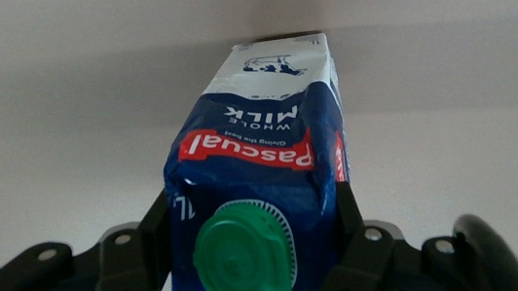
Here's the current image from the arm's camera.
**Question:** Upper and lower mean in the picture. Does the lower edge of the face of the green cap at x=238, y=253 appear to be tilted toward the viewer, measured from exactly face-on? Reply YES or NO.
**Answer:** NO

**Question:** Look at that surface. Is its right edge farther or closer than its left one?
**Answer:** closer

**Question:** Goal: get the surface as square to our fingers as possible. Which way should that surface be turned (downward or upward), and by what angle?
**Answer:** turn it up by 3 degrees

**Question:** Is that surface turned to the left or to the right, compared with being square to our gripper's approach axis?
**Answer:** left

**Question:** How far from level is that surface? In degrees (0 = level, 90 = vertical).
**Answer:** 18 degrees

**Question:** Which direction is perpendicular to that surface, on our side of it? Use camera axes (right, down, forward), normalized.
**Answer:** (-0.30, 0.38, -0.88)

